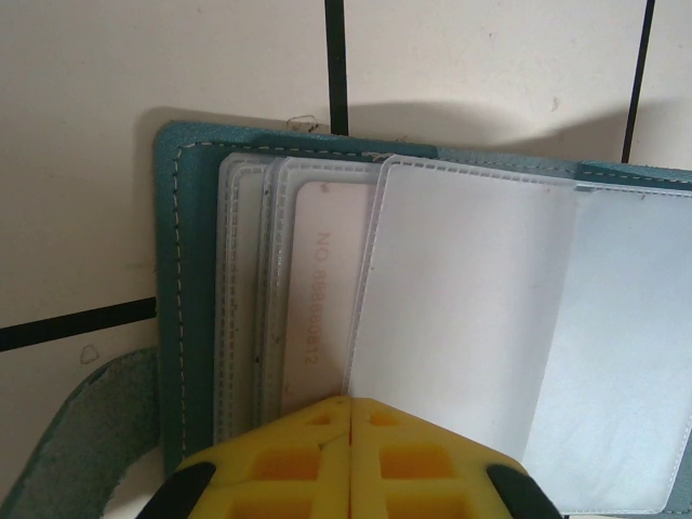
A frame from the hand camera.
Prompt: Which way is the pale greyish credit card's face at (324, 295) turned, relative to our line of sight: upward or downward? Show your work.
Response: Normal (right, down, forward): x=0.37, y=0.25, z=-0.89
Result: Down

